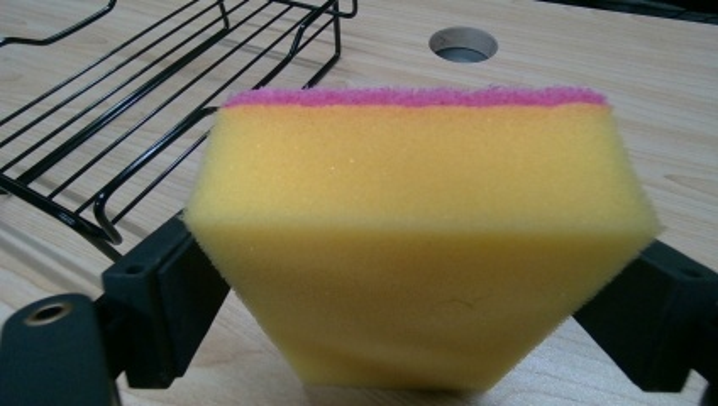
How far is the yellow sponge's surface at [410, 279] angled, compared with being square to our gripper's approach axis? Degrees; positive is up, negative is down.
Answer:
-34
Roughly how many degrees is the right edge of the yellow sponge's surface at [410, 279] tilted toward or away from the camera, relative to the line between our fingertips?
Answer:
toward by 4°
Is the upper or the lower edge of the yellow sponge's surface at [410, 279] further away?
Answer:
lower
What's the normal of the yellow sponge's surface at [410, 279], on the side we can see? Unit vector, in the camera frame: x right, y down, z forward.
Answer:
x=-0.07, y=0.79, z=-0.61
